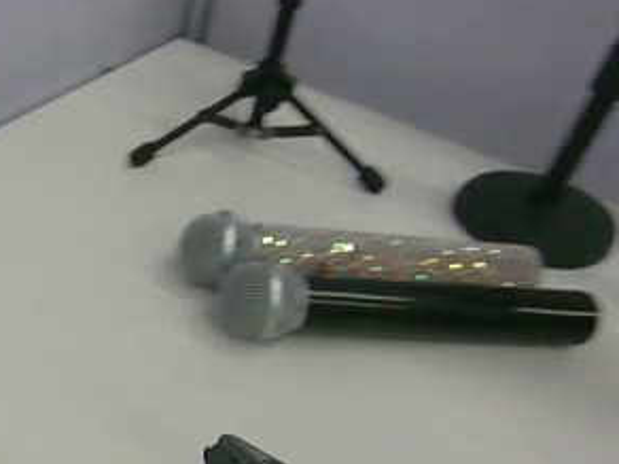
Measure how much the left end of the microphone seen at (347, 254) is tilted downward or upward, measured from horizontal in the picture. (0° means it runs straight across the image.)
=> Up by 6°
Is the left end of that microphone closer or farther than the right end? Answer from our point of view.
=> Closer
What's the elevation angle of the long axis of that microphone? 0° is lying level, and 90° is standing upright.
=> 3°
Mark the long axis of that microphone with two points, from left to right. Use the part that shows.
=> (180, 237) and (542, 273)
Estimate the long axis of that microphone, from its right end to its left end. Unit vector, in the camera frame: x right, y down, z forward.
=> (-0.93, -0.12, -0.36)
